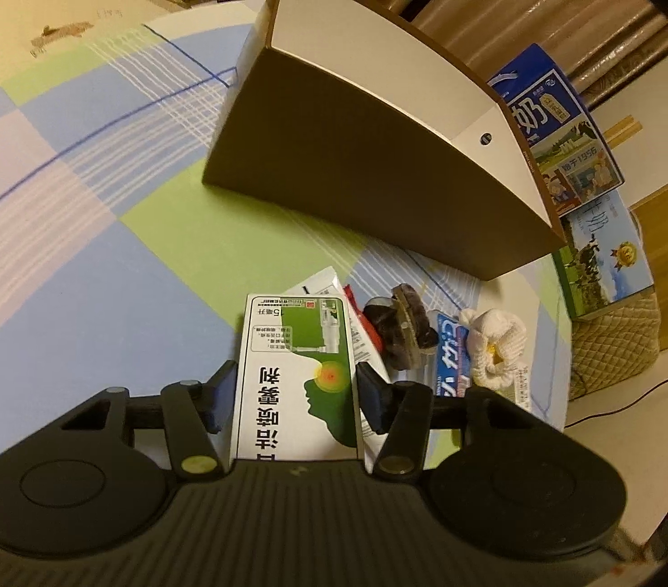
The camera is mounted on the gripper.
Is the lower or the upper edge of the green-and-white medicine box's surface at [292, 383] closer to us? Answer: The lower edge.
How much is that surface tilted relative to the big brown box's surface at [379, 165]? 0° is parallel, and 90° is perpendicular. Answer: 76°.
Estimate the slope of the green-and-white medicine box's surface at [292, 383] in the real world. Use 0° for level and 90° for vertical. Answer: 29°.
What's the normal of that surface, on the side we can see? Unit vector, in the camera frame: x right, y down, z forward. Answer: x=0.11, y=-0.56, z=-0.82
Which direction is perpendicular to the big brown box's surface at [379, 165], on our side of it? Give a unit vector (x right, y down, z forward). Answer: x=-0.01, y=0.94, z=-0.35
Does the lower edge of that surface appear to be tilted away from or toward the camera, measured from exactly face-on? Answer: Away from the camera.
